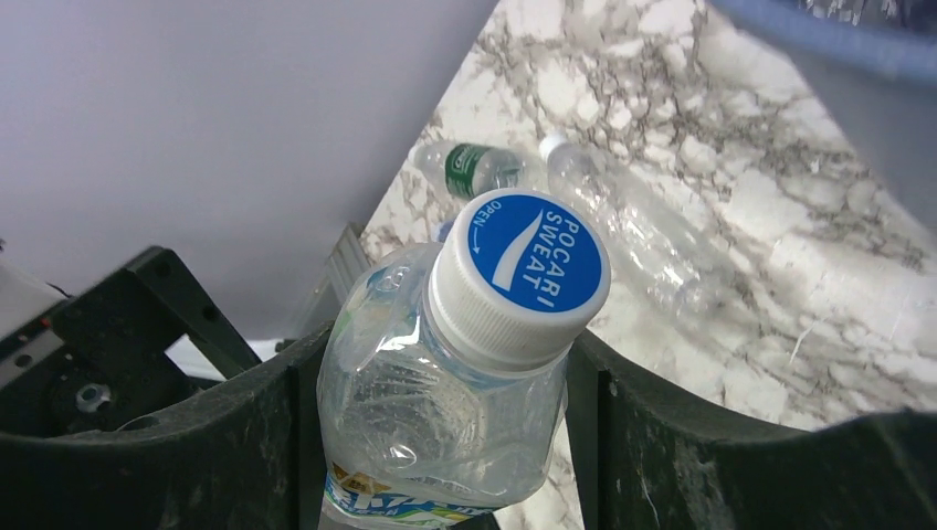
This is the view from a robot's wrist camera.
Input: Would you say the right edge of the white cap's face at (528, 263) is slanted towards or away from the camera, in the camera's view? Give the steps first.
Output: Normal (right, down, forward): [0.27, -0.49, -0.83]
Result: away from the camera
